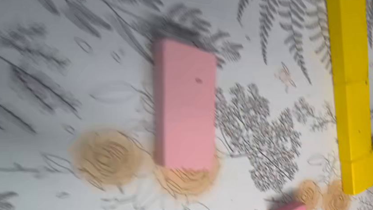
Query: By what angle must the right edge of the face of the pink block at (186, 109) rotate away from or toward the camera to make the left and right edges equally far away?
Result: turn it 21° toward the camera
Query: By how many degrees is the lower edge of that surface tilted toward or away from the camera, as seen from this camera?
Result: 2° toward
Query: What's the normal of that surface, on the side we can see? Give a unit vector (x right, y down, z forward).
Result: x=0.36, y=-0.05, z=-0.93
